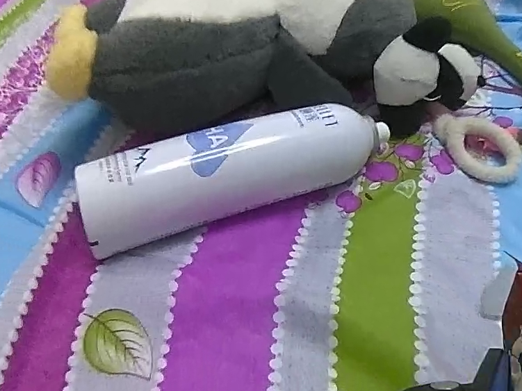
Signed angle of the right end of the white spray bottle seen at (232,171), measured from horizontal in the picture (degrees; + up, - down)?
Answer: 16
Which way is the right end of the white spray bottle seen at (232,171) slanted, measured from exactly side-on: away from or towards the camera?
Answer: Away
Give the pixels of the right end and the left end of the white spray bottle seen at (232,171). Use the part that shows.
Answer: (388,131) and (82,221)
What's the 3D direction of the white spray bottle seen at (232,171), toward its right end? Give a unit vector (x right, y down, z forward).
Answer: x=0.92, y=-0.26, z=0.29
